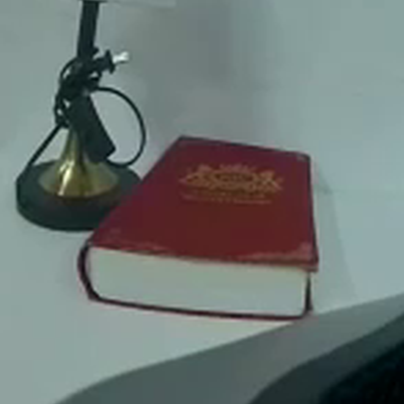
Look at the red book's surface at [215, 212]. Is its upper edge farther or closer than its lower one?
Farther
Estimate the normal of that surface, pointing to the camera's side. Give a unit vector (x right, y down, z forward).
[0.02, -0.90, -0.43]
